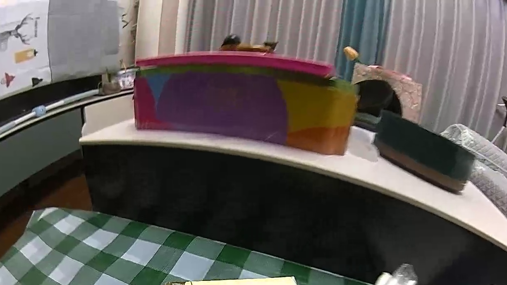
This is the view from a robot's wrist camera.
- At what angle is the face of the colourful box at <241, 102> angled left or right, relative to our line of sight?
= 20 degrees left
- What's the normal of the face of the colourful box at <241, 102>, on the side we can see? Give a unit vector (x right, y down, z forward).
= [-0.30, 0.26, -0.92]
